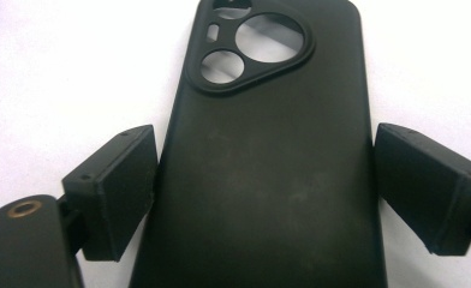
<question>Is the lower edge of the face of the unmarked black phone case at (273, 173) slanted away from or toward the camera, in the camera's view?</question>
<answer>Toward the camera</answer>
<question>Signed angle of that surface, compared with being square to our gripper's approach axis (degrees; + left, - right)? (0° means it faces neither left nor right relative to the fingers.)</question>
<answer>2</answer>
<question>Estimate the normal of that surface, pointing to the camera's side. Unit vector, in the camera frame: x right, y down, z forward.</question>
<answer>x=-0.05, y=-0.38, z=-0.92</answer>
